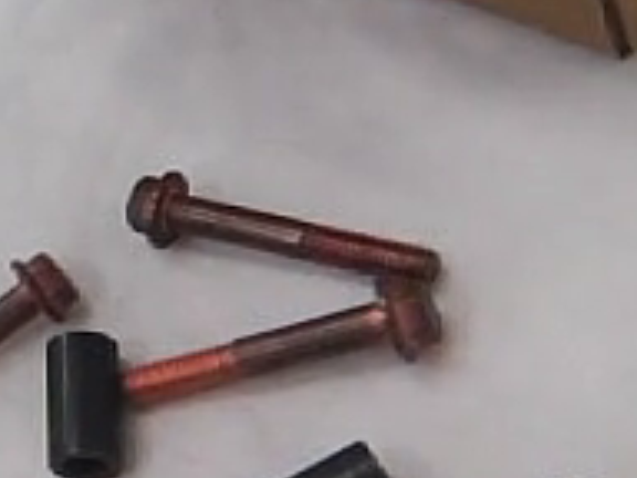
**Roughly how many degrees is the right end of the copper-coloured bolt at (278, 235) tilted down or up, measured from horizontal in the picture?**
Down by 13°.

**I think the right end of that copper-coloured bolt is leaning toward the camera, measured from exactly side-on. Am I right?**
Yes.

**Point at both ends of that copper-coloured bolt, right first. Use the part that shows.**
(439, 272) and (128, 200)

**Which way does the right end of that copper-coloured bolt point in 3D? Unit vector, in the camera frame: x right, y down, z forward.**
x=0.89, y=0.21, z=-0.41

